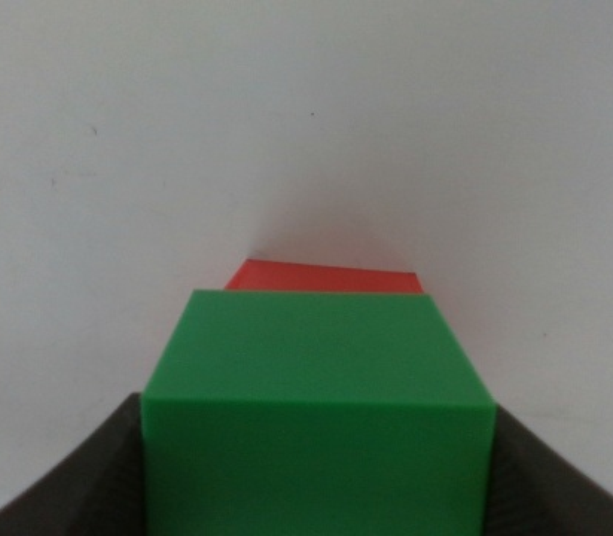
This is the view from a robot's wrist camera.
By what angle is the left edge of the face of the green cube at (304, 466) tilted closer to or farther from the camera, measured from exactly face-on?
4 degrees closer
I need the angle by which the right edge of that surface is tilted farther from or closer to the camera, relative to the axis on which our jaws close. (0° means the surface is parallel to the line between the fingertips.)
1 degree farther
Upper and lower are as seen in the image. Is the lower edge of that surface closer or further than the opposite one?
further
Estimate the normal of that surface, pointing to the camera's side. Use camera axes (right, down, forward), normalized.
x=0.06, y=0.18, z=-0.98
